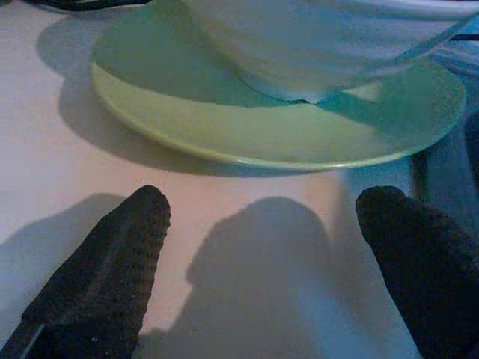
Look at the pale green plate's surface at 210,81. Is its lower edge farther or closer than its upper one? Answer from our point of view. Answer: Closer.
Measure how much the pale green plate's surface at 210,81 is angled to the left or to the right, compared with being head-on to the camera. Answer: 7 degrees to the right.
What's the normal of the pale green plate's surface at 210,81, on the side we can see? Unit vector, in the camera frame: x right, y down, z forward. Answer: (0.13, -0.62, -0.78)
